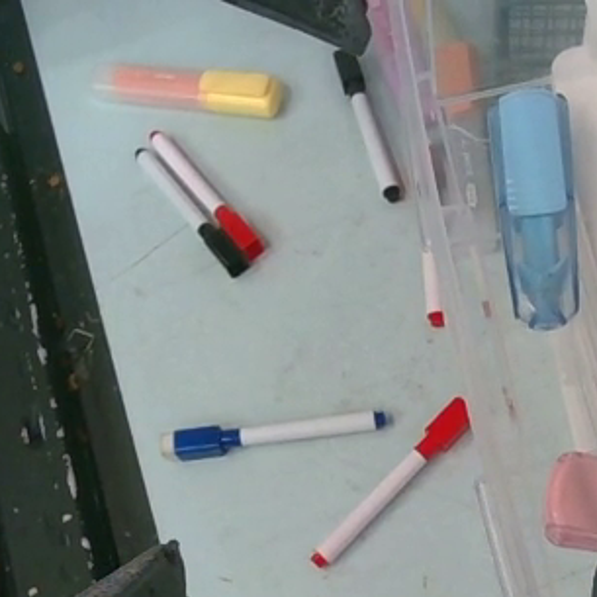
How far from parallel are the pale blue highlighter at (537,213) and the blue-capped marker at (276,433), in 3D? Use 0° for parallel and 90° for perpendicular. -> 87 degrees.
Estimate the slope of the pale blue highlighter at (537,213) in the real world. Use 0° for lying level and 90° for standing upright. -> 7 degrees.
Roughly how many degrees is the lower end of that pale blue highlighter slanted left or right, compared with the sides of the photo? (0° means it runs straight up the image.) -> Right by 6 degrees.
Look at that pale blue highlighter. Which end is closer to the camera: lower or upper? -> The lower end.
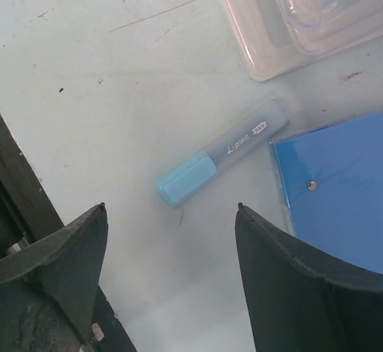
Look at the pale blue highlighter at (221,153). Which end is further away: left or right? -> The right end.
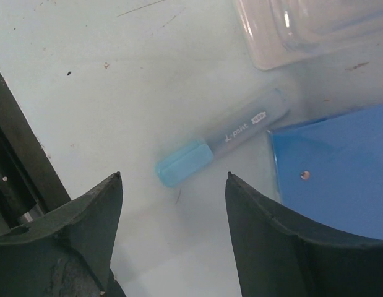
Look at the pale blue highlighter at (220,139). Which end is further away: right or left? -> The right end.
